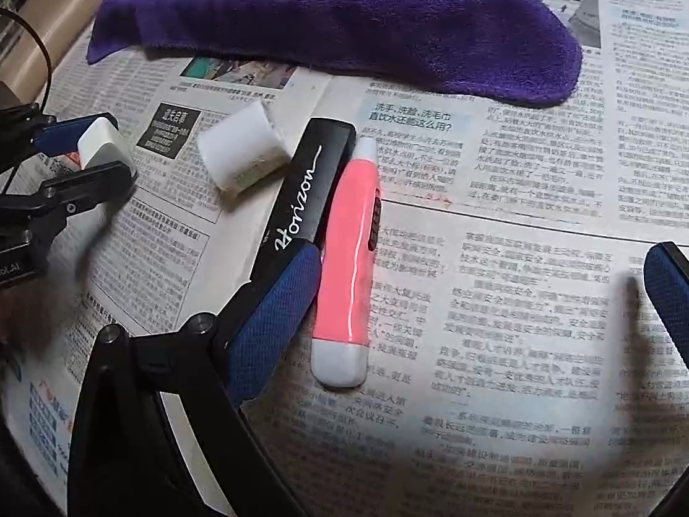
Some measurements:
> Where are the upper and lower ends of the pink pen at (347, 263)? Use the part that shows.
(366, 137) and (337, 389)
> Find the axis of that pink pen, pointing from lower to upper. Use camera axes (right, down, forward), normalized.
[0.14, -0.96, 0.23]
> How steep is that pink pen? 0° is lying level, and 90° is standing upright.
2°
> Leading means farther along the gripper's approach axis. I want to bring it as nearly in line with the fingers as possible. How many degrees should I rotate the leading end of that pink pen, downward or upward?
turn it 42° down
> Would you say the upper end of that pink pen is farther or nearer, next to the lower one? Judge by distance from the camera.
farther
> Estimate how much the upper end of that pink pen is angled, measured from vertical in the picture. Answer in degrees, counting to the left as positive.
-7
